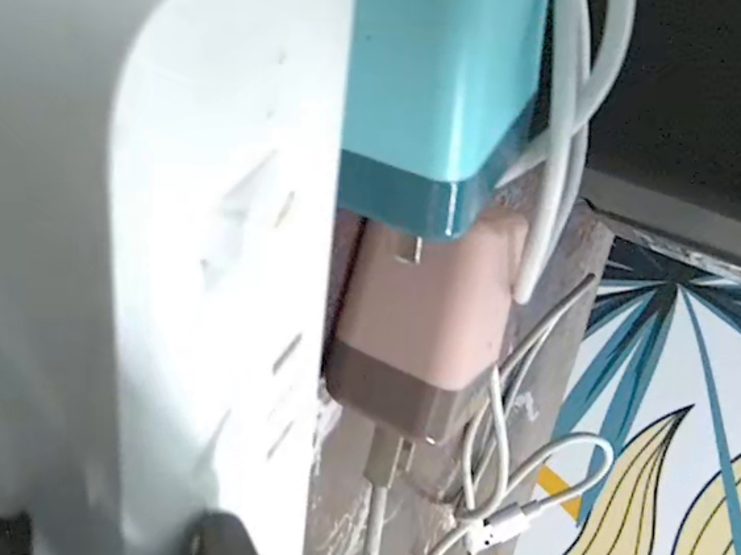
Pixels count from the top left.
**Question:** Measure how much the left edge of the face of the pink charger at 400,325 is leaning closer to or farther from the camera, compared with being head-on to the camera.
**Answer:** 17 deg farther.

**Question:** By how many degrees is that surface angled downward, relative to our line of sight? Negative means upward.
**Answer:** 10

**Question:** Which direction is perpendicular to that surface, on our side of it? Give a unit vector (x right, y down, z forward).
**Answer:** [-0.32, 0.13, -0.94]

